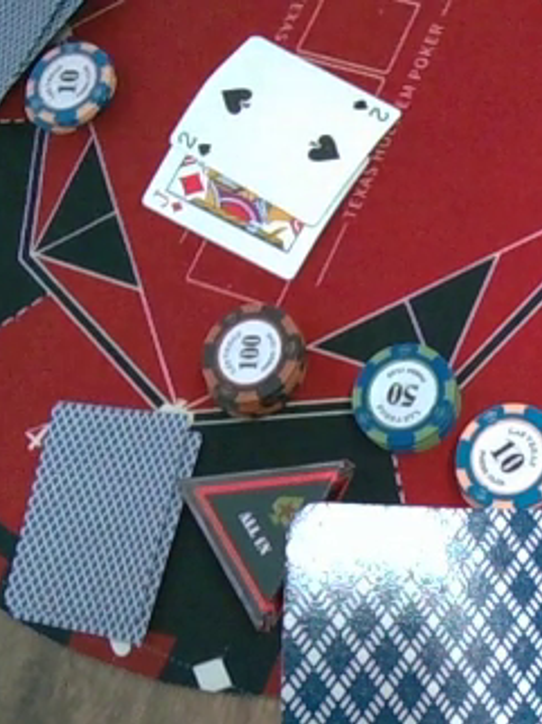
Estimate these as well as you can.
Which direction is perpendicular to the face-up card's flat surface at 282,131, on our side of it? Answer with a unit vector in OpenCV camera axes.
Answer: x=-0.47, y=-0.37, z=-0.81
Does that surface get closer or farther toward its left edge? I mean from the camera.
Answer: Farther
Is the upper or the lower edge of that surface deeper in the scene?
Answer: Upper
